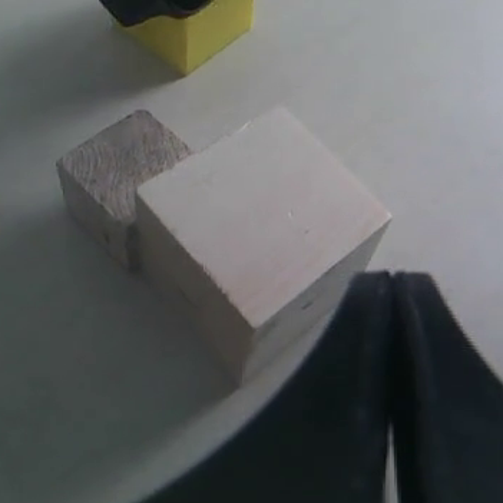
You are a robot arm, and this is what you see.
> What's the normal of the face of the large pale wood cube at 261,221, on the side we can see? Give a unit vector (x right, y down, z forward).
(0.10, -0.44, -0.89)
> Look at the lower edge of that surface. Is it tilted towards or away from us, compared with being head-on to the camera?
Towards
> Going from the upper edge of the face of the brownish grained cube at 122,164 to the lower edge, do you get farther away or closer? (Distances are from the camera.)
Closer
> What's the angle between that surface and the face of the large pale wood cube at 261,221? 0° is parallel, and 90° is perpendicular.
3°
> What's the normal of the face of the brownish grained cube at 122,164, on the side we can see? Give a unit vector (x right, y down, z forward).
(0.04, -0.43, -0.90)
